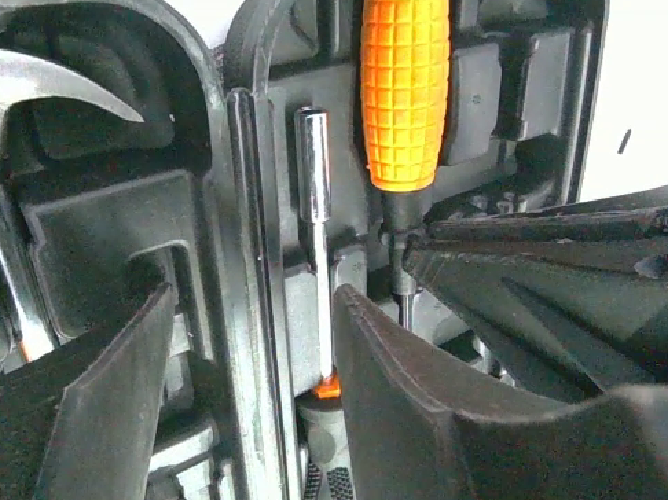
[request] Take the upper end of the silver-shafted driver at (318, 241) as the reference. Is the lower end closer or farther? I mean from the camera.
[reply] farther
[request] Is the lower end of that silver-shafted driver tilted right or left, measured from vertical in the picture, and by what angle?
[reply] 4 degrees right
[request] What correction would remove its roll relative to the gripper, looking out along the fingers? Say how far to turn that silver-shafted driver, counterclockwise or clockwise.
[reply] turn it 7 degrees clockwise
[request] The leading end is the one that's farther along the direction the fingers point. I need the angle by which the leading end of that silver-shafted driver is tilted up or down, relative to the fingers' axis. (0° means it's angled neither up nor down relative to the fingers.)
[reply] 65 degrees up
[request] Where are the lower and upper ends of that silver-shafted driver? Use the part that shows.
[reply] (328, 378) and (309, 106)
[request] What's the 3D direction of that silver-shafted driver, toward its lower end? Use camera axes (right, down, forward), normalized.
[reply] x=0.05, y=0.88, z=0.48
